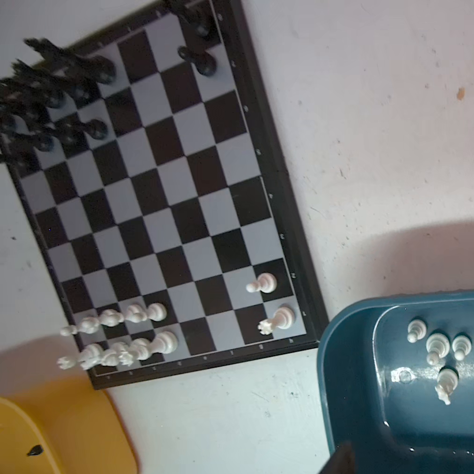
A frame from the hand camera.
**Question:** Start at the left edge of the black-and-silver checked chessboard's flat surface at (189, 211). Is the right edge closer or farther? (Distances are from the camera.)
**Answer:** Closer.

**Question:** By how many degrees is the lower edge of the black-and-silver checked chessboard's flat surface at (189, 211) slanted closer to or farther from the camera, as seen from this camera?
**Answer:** Farther from the camera by 3 deg.

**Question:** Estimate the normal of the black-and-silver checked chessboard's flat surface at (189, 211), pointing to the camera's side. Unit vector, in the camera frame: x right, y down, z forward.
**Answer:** x=-0.67, y=0.08, z=-0.74

